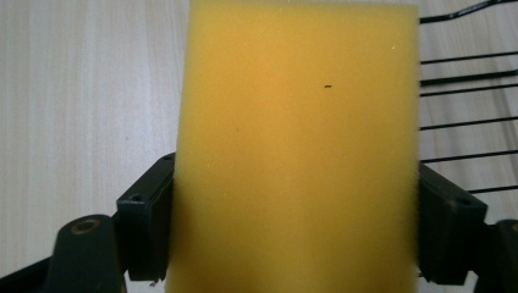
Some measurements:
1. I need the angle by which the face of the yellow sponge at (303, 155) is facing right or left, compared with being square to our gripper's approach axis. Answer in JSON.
{"direction": "left", "degrees": 1}
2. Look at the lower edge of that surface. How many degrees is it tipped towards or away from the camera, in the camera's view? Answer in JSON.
{"direction": "none", "degrees": 0}
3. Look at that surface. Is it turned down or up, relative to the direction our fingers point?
Up.
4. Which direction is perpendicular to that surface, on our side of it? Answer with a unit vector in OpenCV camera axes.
x=-0.01, y=-0.04, z=-1.00
